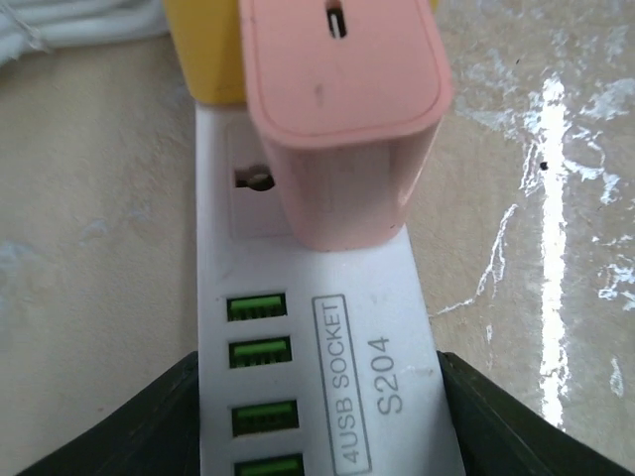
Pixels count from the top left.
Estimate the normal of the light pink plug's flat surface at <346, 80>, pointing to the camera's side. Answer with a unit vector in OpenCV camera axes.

x=-0.03, y=-0.33, z=-0.94

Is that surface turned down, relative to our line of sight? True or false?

False.

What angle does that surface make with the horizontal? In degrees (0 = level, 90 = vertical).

14°.

